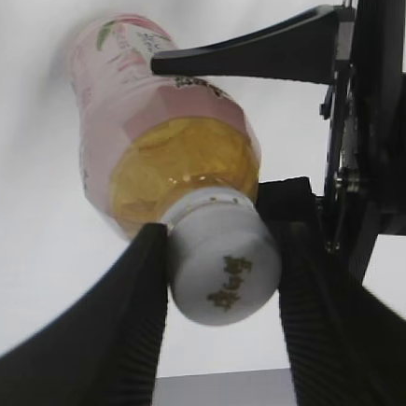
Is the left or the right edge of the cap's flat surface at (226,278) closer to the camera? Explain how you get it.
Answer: Normal (right, down, forward): [0.11, 0.33, -0.94]
Result: Left
